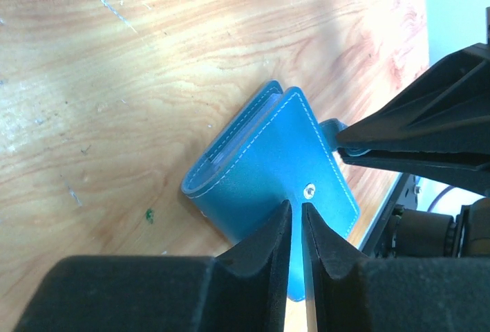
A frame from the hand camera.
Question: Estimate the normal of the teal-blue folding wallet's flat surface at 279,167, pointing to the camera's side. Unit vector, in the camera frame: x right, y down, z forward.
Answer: x=0.60, y=0.12, z=-0.79

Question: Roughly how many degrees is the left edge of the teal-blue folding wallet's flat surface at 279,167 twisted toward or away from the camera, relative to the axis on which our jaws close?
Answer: 47° toward

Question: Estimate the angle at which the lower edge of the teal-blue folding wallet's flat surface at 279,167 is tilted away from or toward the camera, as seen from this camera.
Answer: 10° away

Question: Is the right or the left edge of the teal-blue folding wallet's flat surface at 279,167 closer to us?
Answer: left

